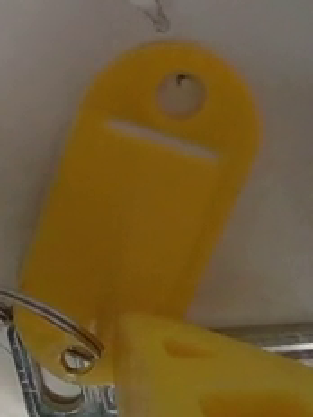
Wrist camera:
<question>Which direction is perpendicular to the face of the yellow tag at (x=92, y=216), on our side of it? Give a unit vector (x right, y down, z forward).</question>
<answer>[0.02, 0.44, -0.90]</answer>
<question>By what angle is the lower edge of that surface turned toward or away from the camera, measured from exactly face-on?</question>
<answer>Away by 27 degrees.</answer>
